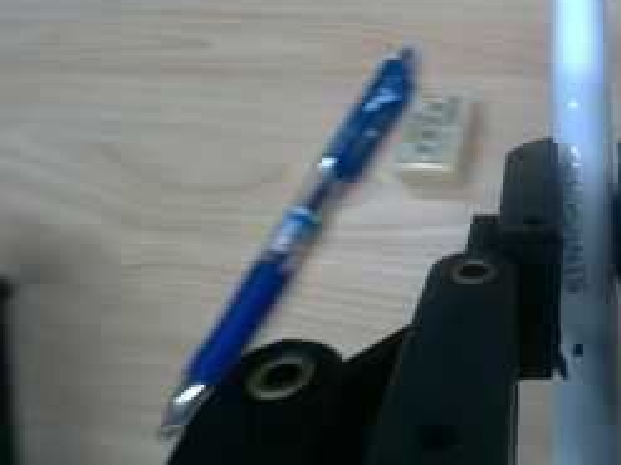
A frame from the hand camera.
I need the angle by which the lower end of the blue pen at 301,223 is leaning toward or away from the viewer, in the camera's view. toward the viewer by 8°
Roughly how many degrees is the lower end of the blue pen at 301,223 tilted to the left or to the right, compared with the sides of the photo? to the left by 34°
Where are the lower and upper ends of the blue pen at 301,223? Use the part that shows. 162,433 and 414,53
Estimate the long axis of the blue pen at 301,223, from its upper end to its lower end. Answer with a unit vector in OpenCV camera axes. (-0.51, 0.85, -0.12)
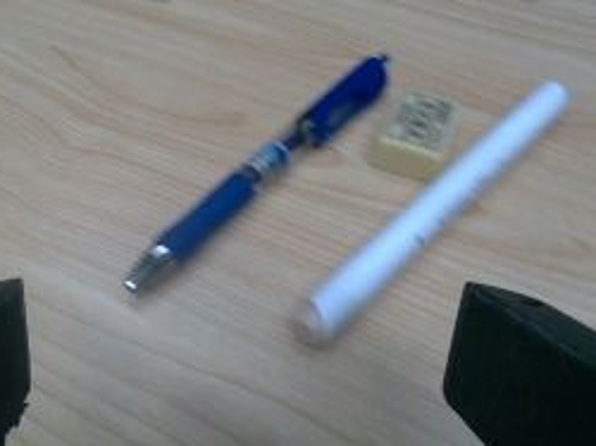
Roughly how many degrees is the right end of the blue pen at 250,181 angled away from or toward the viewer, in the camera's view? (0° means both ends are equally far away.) away from the viewer by 39°
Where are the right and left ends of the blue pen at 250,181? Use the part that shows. 389,61 and 127,287
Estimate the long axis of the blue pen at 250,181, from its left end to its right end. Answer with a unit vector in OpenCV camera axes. (0.58, -0.57, 0.59)
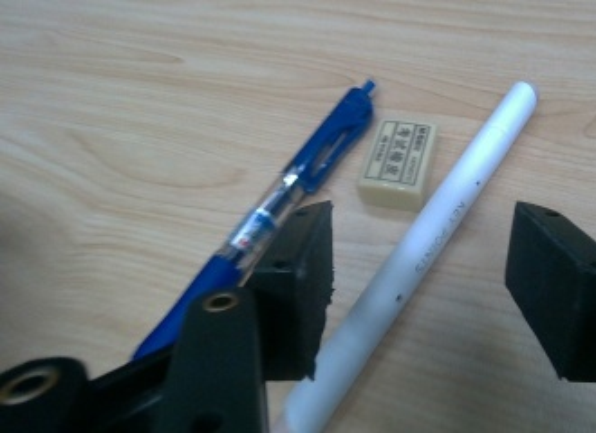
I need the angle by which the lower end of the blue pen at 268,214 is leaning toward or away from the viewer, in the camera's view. toward the viewer by 18°
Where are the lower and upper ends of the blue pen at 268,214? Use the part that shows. 142,364 and 377,86
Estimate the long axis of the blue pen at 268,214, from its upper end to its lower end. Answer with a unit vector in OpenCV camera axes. (-0.59, 0.75, -0.29)
